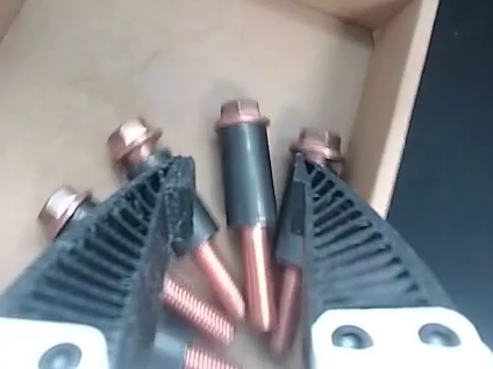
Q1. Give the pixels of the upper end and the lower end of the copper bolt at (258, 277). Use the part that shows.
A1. (253, 226) and (263, 331)

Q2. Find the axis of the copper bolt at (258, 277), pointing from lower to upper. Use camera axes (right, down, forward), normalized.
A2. (-0.09, -0.99, 0.12)

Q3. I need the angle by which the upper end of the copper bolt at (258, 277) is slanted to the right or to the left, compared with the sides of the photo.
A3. 5° left

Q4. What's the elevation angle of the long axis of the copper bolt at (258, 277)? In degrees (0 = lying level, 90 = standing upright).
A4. 0°

